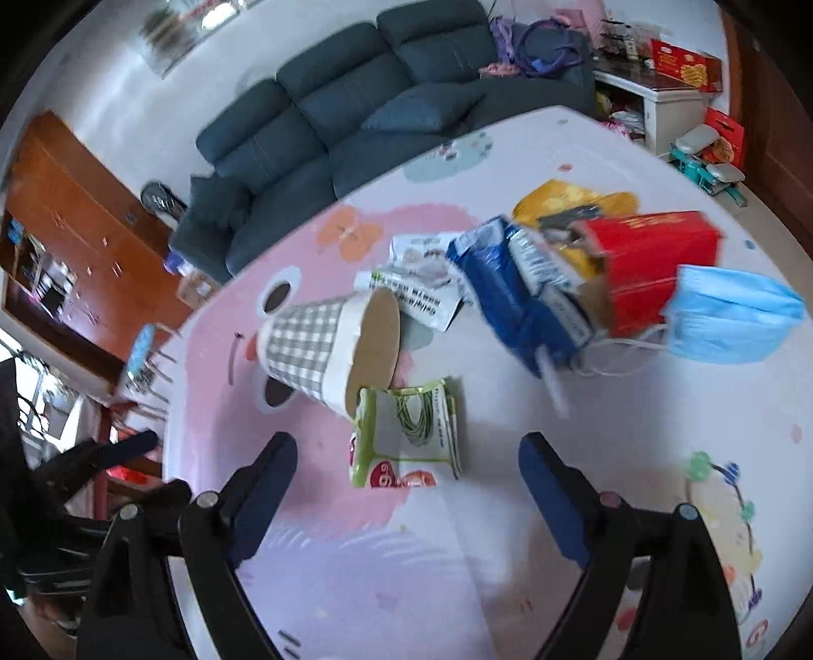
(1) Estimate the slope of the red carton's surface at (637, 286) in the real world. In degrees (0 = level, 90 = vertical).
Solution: 68 degrees
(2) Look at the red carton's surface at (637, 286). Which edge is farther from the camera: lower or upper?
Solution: the lower edge
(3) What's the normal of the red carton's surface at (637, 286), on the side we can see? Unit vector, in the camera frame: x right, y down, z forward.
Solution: [-0.27, 0.62, -0.74]
